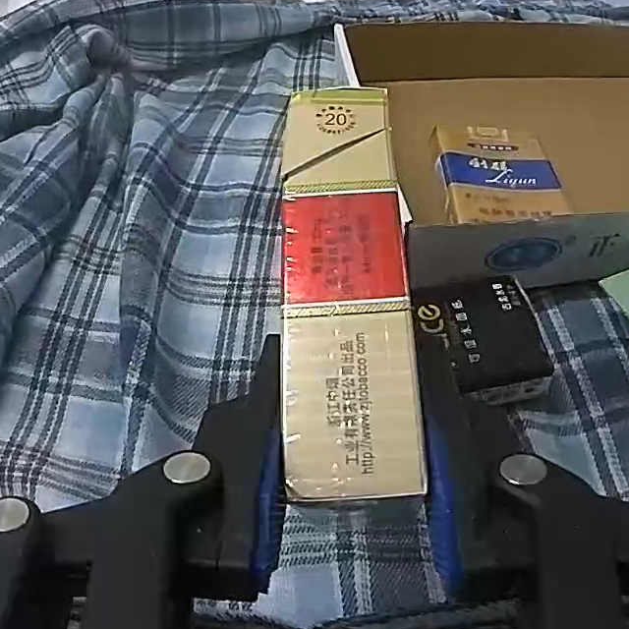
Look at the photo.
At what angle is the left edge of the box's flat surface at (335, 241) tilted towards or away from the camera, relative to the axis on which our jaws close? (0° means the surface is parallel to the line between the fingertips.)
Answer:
Away by 4°.
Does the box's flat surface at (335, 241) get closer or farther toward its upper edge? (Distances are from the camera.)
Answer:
Farther.
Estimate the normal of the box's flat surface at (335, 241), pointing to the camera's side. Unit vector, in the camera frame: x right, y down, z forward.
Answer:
[-0.10, -0.41, -0.90]
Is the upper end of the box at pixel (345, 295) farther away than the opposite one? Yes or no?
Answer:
Yes.
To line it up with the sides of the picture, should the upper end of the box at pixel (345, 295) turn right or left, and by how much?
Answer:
Turn it right by 4°.
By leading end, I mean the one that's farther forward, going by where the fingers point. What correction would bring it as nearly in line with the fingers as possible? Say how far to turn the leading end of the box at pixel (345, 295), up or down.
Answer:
Turn it down by 38°.
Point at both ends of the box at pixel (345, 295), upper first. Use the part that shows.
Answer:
(333, 89) and (358, 500)
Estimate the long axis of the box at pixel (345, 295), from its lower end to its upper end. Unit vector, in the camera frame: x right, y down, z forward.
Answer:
[-0.03, -0.90, 0.43]
